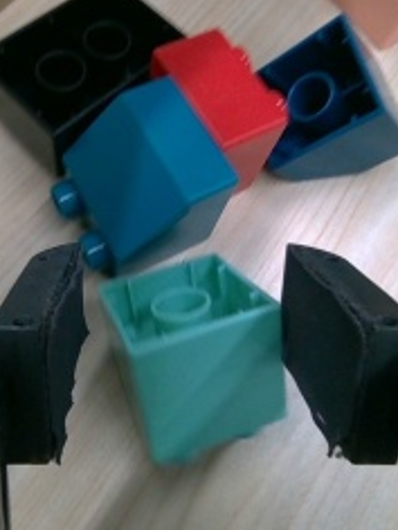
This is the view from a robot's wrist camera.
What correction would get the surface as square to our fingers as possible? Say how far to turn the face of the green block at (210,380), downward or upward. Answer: turn it 5° up
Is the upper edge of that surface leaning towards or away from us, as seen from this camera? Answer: towards
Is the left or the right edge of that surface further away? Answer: right
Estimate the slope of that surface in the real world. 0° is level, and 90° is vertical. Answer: 44°
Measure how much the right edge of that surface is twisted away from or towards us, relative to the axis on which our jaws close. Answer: 14° away
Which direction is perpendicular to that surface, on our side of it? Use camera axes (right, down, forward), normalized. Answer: (0.34, 0.39, -0.86)
